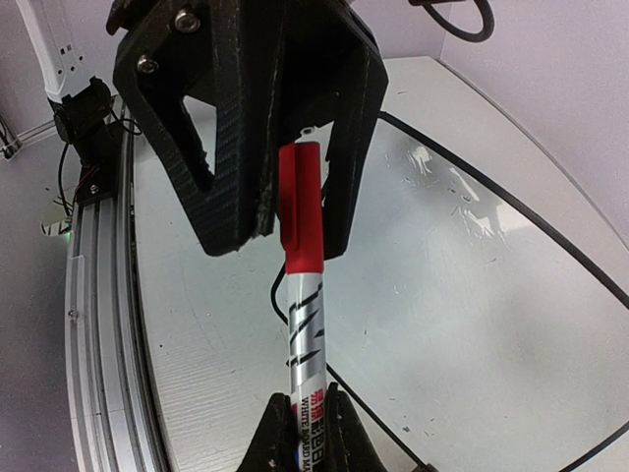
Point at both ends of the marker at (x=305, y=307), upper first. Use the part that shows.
(x=300, y=143) and (x=311, y=471)

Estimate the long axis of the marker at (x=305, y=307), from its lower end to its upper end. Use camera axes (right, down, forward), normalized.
[-0.04, -0.98, 0.22]

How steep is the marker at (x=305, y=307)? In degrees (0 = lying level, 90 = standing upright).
24°.

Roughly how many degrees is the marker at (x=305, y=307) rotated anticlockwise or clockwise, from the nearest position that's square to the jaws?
Anticlockwise by 2°.

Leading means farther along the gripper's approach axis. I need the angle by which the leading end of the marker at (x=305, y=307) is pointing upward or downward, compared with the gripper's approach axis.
Up by 51°.

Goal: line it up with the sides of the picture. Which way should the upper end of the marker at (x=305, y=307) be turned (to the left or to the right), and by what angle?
Turn it right by 2°.

